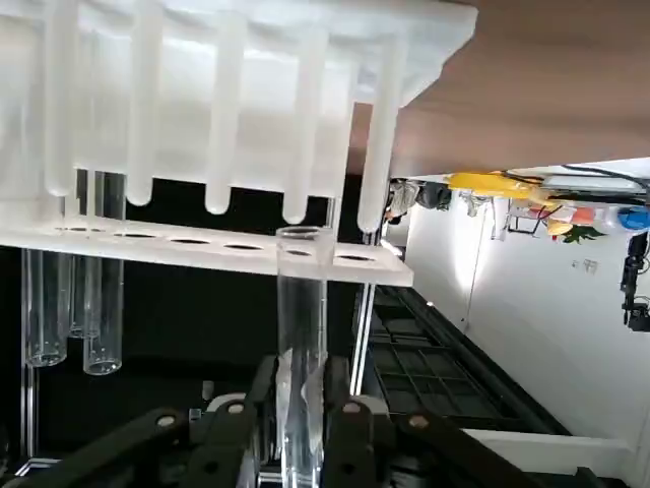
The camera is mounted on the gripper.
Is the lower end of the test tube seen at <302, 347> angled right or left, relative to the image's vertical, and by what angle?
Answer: left by 2 degrees
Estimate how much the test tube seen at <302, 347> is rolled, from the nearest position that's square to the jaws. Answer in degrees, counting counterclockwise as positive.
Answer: -2
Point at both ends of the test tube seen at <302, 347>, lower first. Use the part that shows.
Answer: <298, 487> and <306, 226>
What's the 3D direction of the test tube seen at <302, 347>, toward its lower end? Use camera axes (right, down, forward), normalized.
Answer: [-0.04, 1.00, 0.06]
